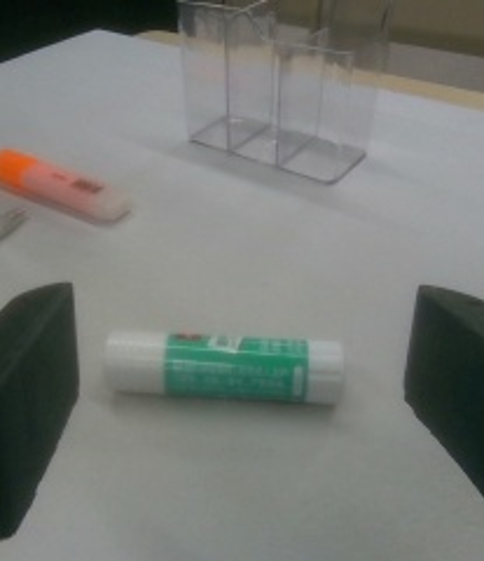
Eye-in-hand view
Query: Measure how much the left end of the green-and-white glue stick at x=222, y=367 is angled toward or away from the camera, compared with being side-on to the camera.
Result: Away by 3 degrees.
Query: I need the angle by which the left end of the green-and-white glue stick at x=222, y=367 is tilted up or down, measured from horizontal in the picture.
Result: Up by 3 degrees.
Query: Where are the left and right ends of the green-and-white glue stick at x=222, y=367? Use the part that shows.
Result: x=103, y=361 and x=344, y=374
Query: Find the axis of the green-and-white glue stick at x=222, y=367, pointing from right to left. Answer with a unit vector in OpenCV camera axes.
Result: x=-1.00, y=-0.03, z=0.02
